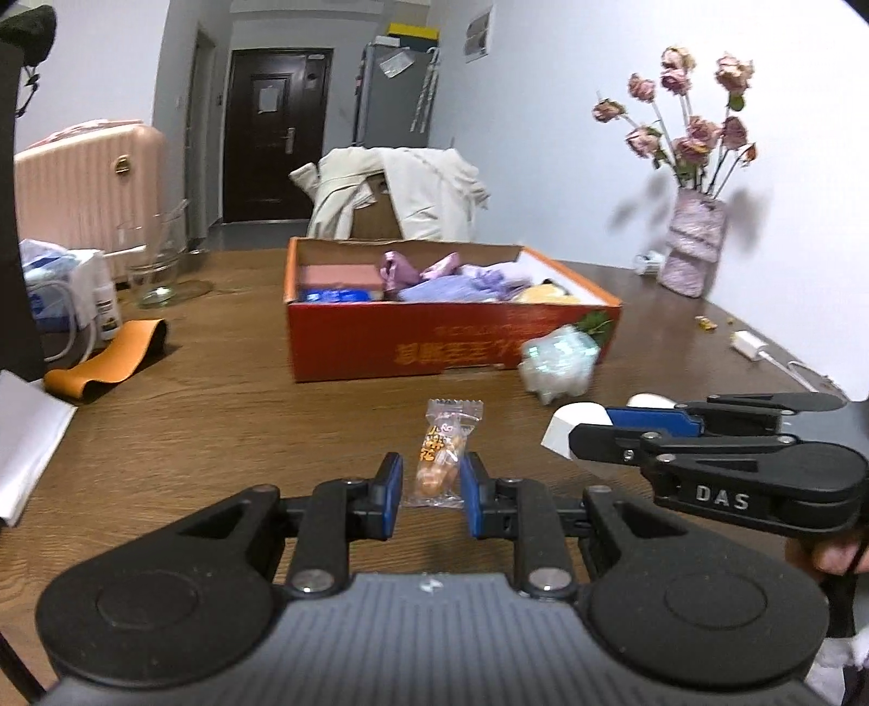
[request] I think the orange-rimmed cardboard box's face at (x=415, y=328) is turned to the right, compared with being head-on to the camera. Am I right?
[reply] yes
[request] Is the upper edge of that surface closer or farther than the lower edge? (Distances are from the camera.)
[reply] closer
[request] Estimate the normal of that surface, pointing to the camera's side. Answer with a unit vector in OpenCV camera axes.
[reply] x=0.29, y=0.52, z=-0.80
